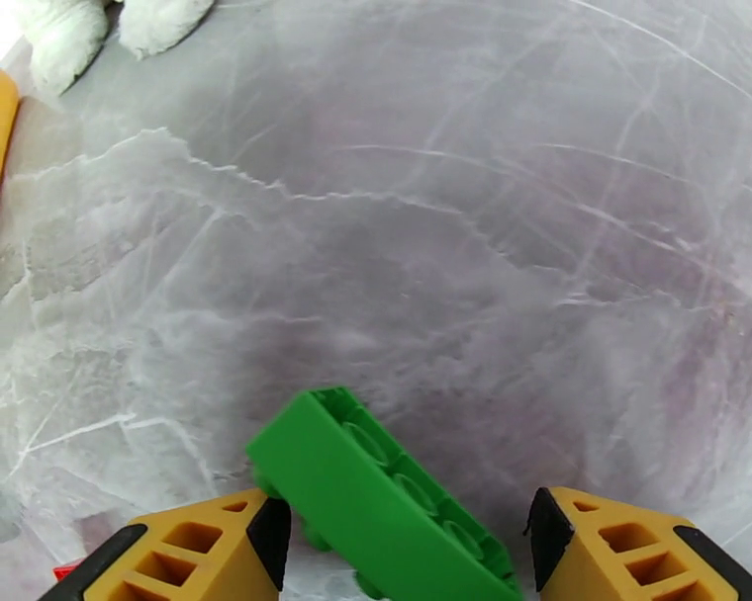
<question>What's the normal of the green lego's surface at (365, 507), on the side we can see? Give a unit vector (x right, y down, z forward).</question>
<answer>[-0.19, -0.18, -0.97]</answer>
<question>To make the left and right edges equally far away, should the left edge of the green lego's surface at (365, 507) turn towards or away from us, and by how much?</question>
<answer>turn it 13 degrees towards us</answer>
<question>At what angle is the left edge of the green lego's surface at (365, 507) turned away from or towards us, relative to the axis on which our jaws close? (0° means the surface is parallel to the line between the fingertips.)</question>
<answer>7 degrees away</answer>
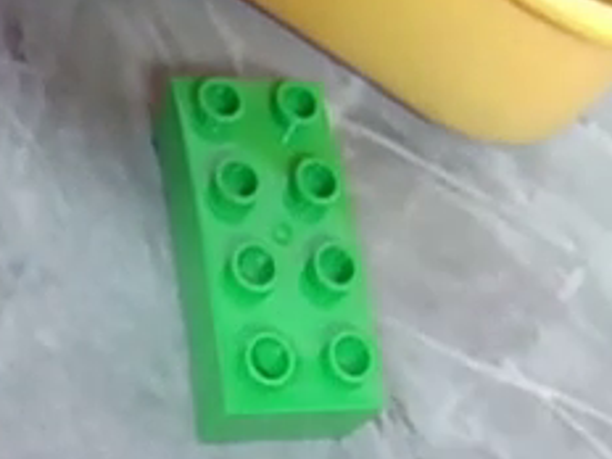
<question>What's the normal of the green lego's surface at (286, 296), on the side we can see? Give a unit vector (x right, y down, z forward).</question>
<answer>[0.31, -0.43, -0.85]</answer>
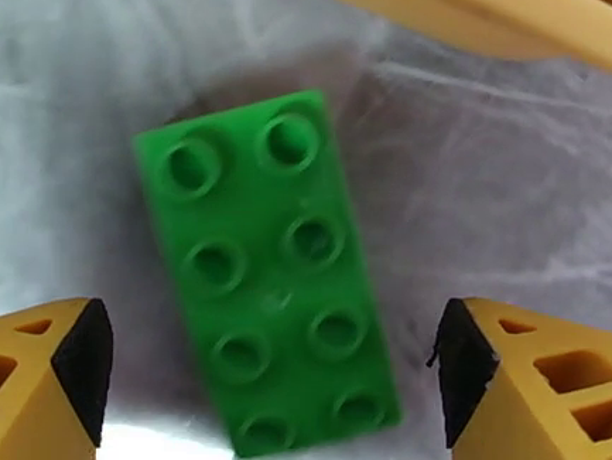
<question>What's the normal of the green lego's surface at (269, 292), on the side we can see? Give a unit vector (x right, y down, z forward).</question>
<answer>[0.09, 0.15, -0.99]</answer>
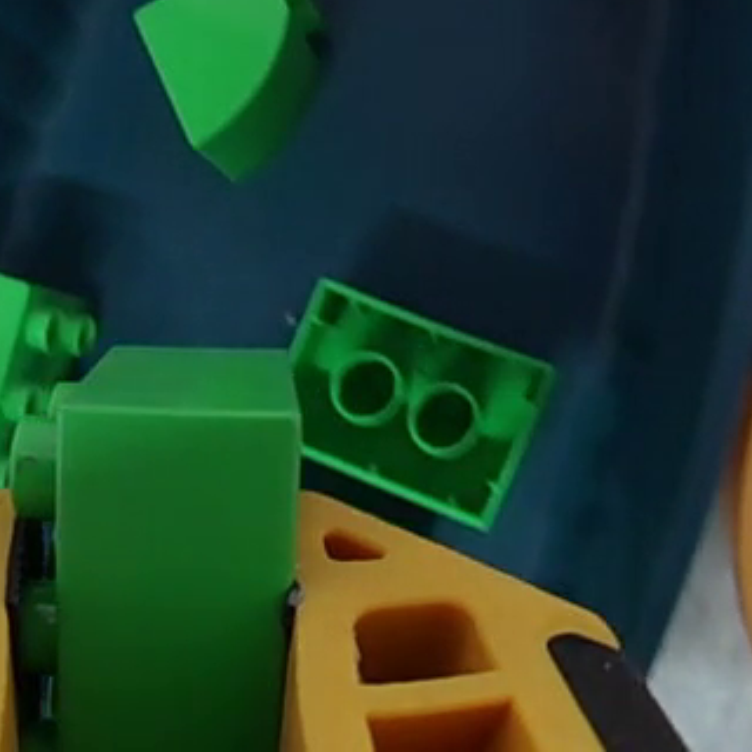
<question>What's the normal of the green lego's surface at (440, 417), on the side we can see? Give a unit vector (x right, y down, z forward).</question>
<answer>[-0.17, 0.02, -0.98]</answer>
